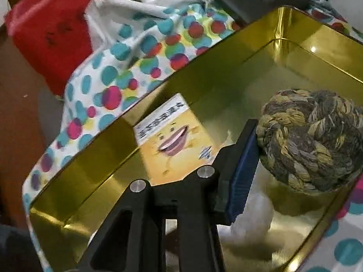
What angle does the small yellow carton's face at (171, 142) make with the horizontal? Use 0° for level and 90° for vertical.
22 degrees.
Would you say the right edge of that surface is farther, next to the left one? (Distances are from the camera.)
Nope.
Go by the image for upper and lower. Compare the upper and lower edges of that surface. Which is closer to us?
Lower.
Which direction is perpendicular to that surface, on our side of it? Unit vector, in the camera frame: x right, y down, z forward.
[-0.53, -0.56, -0.64]
